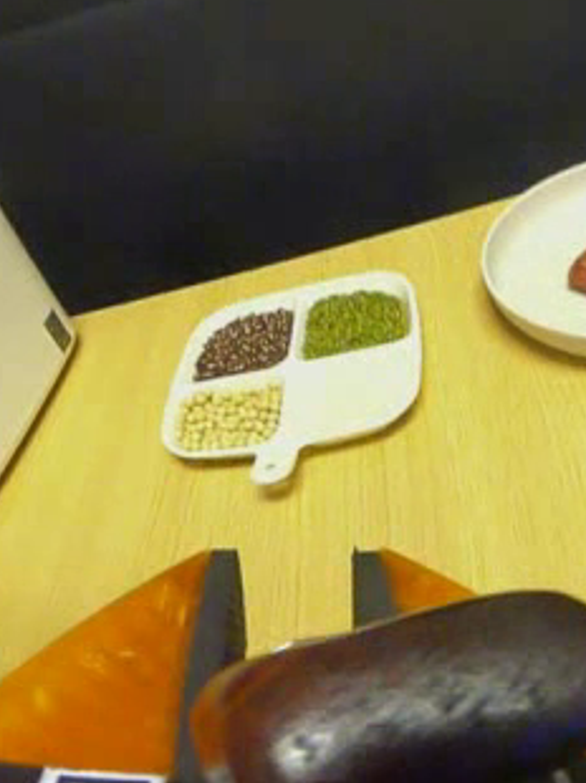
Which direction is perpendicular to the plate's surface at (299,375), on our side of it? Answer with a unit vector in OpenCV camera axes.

x=-0.35, y=-0.71, z=-0.61

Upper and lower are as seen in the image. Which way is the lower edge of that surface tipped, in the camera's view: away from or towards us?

Towards us.

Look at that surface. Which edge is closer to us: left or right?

The right edge.

